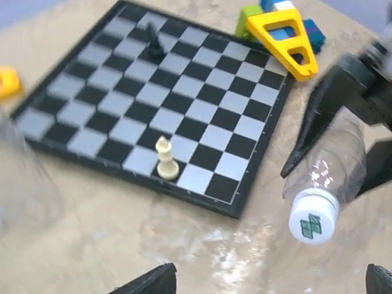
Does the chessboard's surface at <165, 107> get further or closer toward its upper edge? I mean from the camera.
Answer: further
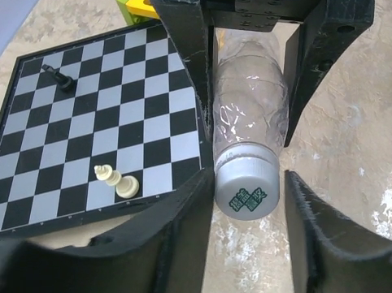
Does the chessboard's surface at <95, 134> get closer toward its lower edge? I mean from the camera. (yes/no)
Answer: yes
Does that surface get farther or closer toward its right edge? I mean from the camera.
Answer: closer
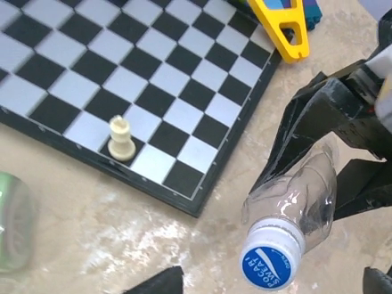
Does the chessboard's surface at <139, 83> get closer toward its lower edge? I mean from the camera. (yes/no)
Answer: yes
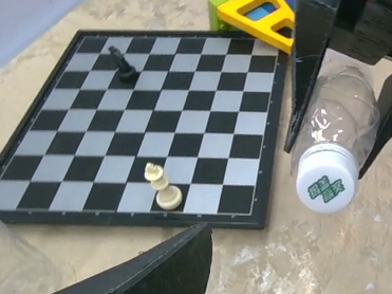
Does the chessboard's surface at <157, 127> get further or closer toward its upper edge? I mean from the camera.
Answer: further
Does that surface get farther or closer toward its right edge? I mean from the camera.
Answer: closer
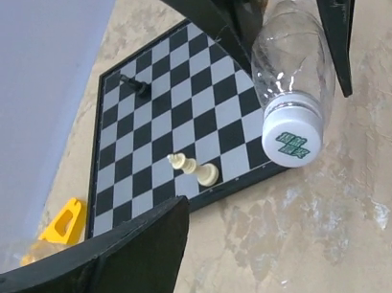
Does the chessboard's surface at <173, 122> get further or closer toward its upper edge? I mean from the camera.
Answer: further
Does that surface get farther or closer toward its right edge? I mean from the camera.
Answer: closer
